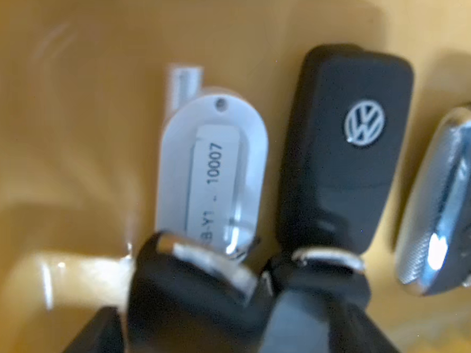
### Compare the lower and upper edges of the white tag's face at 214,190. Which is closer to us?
upper

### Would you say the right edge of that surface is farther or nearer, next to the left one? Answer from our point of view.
farther

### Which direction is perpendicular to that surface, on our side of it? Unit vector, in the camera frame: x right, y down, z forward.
(0.26, 0.40, -0.88)

